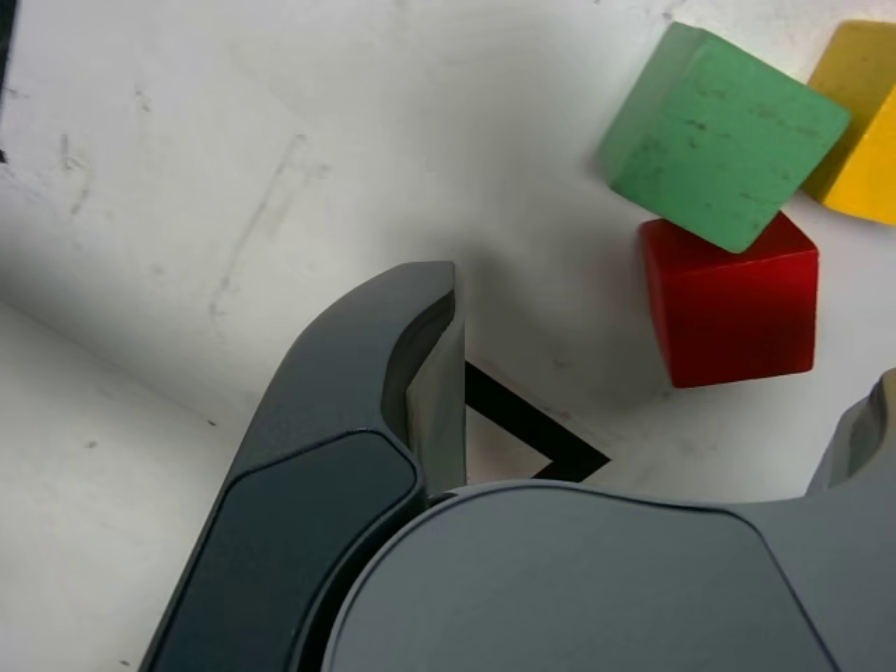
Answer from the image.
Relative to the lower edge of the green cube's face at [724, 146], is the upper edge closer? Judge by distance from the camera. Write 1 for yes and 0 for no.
1
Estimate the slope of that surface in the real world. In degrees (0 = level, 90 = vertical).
2°
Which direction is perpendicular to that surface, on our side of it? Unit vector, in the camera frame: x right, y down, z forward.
(-0.17, 0.54, -0.83)
